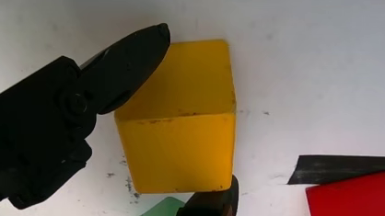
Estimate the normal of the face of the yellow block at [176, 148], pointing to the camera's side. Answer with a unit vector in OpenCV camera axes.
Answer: x=0.03, y=0.61, z=-0.79
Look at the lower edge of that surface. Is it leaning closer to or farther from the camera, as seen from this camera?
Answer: farther from the camera
